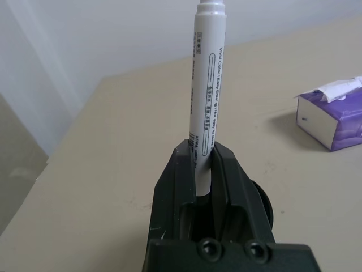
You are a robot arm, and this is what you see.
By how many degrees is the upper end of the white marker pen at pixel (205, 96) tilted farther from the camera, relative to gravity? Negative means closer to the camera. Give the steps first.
Ends: upper (212, 0); lower (198, 181)
Axis, lower to upper (right, down, forward): (0.03, -0.90, -0.43)
Up: (-0.22, -0.80, -0.56)
Result: 10
